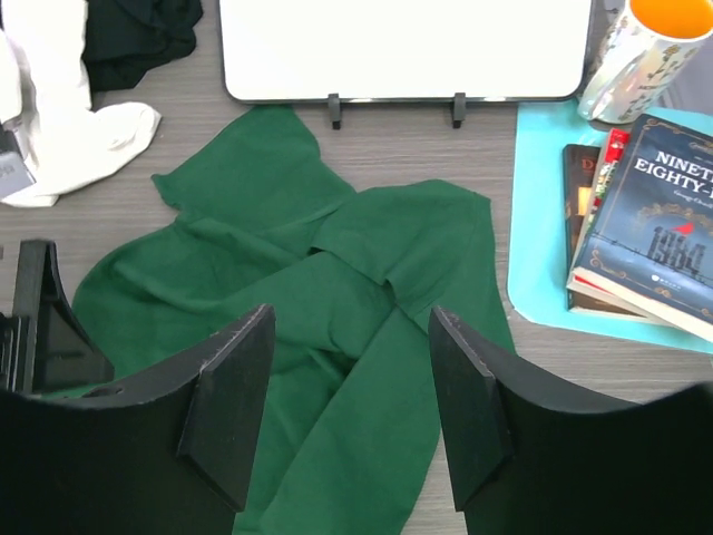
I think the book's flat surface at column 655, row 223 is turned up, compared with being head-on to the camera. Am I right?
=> yes
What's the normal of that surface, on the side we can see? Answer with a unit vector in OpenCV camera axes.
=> [-0.04, -0.41, -0.91]
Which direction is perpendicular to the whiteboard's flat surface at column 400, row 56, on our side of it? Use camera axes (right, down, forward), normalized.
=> [-0.05, 0.27, -0.96]
